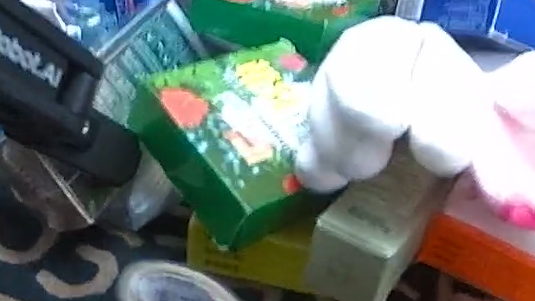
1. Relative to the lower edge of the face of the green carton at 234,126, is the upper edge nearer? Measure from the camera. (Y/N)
N
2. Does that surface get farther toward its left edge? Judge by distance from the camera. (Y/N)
N
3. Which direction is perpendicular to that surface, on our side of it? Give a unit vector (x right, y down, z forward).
x=0.24, y=-0.68, z=-0.69
